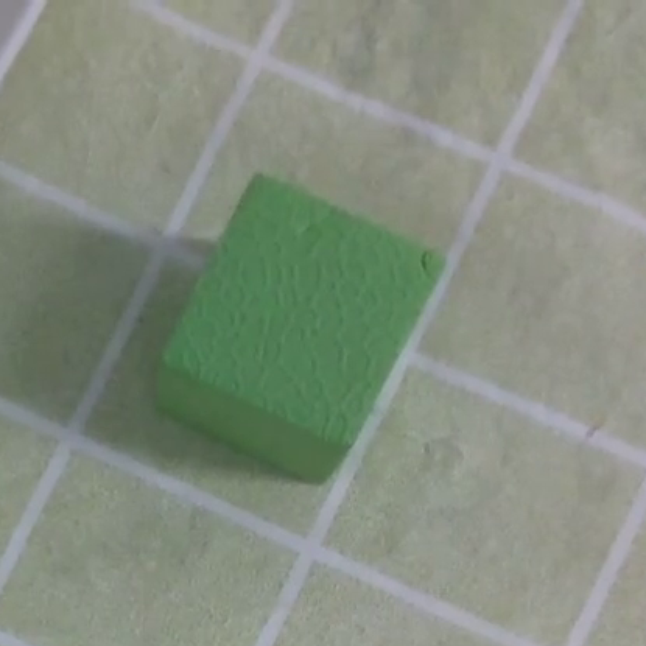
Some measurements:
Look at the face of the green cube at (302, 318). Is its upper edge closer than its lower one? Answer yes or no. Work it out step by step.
Normal (right, down, forward): [0.15, -0.31, -0.94]
Result: No.
